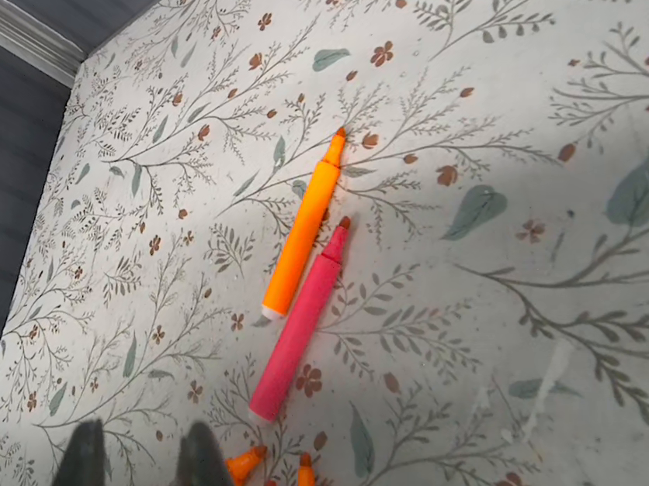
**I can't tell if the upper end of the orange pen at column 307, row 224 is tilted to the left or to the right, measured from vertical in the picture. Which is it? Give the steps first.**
Ends: upper column 344, row 128; lower column 270, row 319
Result: right

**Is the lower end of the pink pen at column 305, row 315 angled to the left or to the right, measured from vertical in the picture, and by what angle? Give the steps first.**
Ends: lower column 260, row 417; upper column 348, row 218
Result: left by 24°

